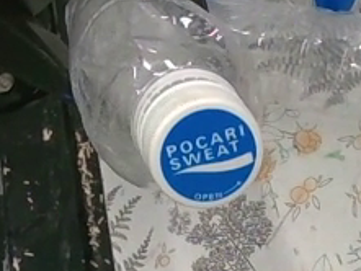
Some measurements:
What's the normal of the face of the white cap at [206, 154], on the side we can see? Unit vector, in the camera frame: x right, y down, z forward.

(0.13, 0.26, -0.96)

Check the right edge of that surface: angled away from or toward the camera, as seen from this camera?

Away.

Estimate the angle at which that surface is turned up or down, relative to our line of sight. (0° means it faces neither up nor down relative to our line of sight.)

Down by 17 deg.

